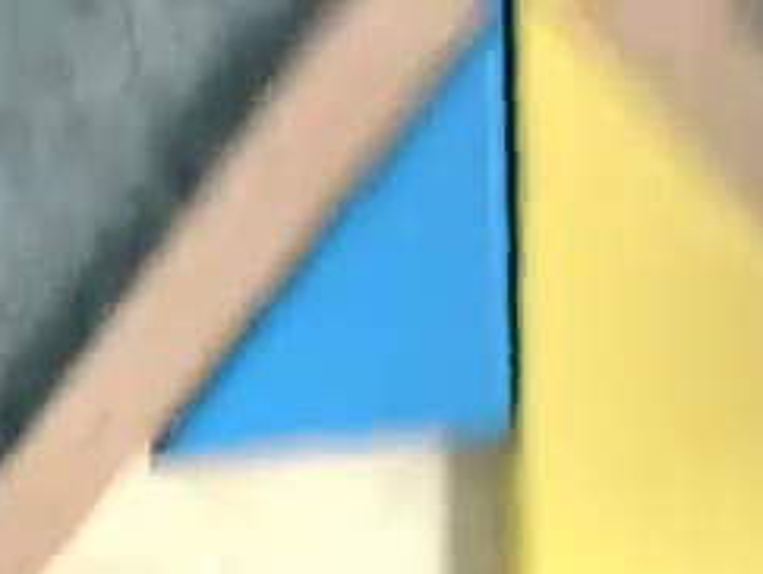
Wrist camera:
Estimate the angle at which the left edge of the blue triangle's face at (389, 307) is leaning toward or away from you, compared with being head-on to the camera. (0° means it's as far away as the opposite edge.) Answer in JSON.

{"direction": "toward", "degrees": 5}

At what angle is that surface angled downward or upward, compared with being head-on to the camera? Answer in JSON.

{"direction": "down", "degrees": 9}

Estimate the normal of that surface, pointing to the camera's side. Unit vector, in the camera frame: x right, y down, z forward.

(0.08, 0.15, -0.99)

